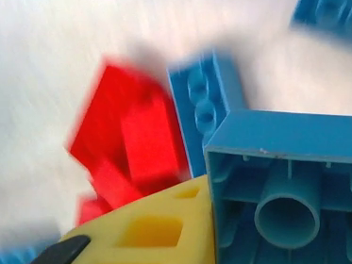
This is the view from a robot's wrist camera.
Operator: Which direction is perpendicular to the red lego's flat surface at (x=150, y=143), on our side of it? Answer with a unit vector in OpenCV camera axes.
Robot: (-0.60, 0.05, -0.80)
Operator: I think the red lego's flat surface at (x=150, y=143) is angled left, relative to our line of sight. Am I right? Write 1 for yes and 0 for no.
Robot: 1
